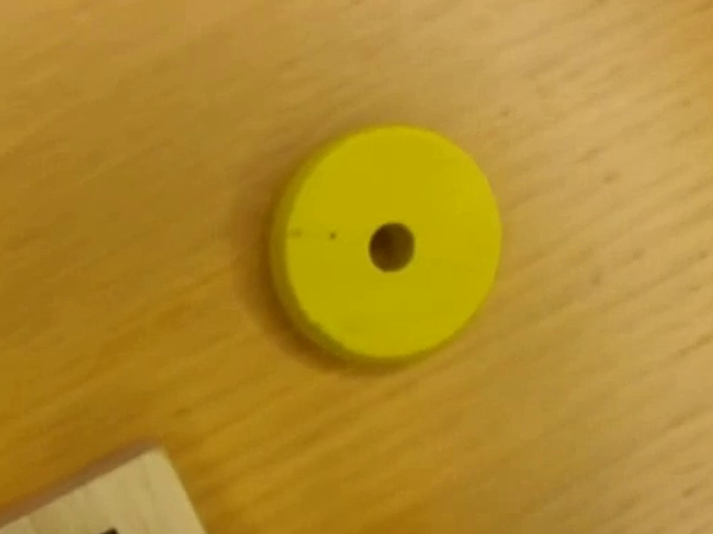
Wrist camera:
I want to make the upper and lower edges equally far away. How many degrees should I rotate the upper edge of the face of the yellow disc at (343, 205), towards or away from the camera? Turn it 4 degrees towards the camera.
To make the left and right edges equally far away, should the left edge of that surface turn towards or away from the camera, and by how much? Turn it 18 degrees away from the camera.
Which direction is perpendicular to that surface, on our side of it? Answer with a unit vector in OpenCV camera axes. x=0.32, y=-0.02, z=-0.95
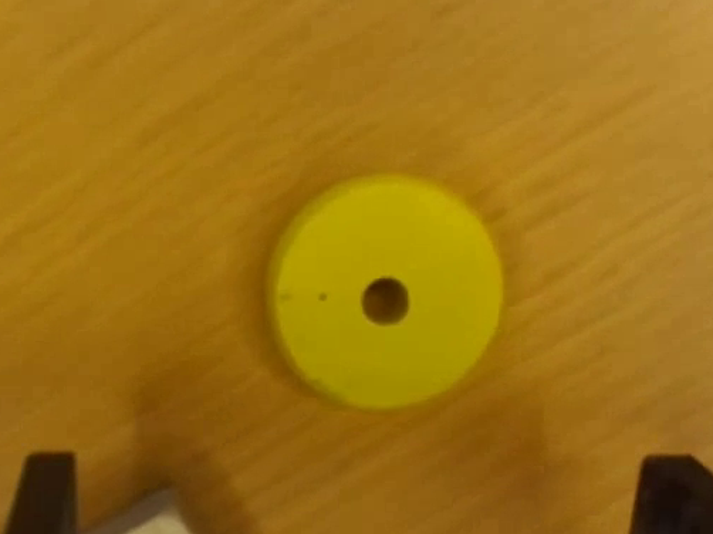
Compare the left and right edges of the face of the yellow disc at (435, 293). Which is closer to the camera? Left.
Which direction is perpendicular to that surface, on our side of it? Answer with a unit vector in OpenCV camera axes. x=0.15, y=0.17, z=-0.97
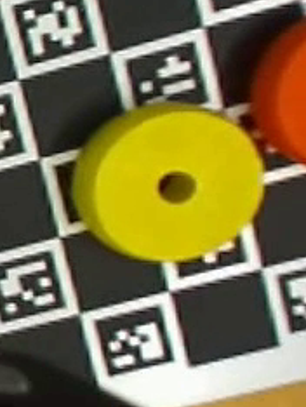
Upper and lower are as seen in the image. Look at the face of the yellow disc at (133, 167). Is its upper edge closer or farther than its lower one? Closer.
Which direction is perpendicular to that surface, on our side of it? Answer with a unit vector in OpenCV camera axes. x=0.46, y=0.22, z=-0.86
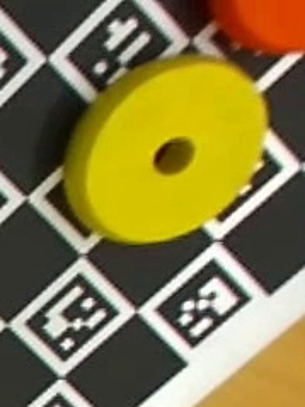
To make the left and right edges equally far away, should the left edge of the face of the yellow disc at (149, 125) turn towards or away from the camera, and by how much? Turn it 29 degrees away from the camera.
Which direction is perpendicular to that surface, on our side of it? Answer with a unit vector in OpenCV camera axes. x=0.49, y=0.21, z=-0.85
